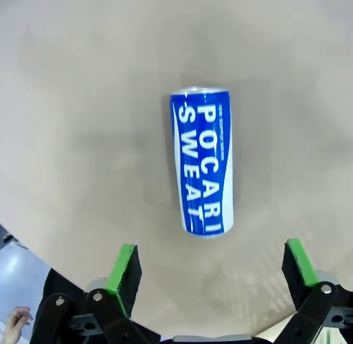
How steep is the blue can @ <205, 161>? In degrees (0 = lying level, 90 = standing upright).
1°
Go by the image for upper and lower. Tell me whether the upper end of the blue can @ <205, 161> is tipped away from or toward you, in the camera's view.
Toward me
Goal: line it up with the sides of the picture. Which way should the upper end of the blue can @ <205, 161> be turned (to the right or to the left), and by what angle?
Turn it 2° to the right
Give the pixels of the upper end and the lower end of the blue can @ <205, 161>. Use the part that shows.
<202, 87> and <208, 235>
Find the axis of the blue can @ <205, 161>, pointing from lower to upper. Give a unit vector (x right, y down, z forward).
[-0.08, -0.93, -0.37]
